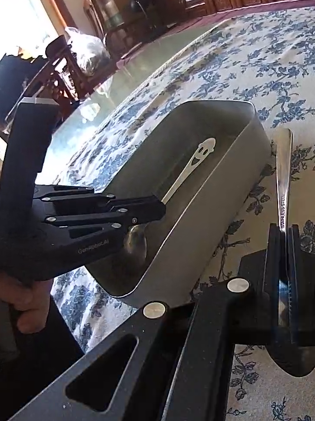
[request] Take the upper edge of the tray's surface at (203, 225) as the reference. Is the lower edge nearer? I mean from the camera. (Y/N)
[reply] N
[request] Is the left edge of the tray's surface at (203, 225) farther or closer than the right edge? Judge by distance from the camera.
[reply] Closer
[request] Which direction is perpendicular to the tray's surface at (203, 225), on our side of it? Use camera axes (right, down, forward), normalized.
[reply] (0.58, 0.28, -0.77)
